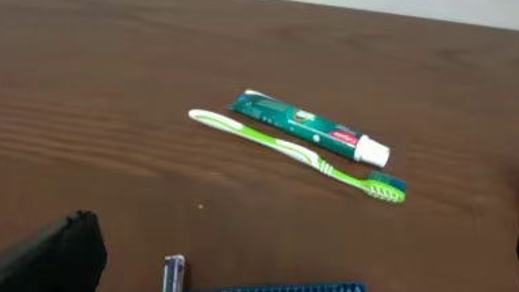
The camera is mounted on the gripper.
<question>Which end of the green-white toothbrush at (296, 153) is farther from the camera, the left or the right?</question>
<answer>The left end.</answer>
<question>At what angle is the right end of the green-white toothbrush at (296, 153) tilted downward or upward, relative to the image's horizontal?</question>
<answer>Downward by 23 degrees.</answer>
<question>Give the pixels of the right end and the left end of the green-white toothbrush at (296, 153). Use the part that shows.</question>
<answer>(403, 200) and (191, 108)</answer>
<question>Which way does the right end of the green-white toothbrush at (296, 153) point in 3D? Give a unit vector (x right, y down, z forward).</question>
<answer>x=0.86, y=0.38, z=-0.34</answer>
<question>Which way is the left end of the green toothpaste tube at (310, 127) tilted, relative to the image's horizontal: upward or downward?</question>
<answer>Upward.</answer>
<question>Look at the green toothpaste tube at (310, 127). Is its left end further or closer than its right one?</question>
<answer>Further.</answer>
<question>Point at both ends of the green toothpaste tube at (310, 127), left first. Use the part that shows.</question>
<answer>(234, 96) and (387, 159)</answer>
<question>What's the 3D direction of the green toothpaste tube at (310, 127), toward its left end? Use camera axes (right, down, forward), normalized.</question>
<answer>x=-0.81, y=-0.37, z=0.44</answer>
